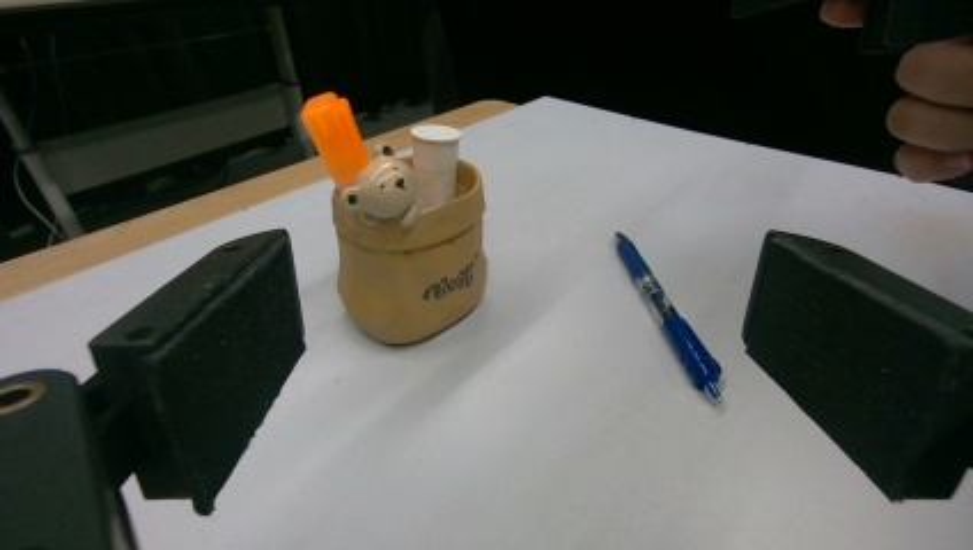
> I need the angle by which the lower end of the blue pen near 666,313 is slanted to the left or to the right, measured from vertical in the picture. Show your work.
Ends: lower 722,400; upper 614,233
Result: right by 33°
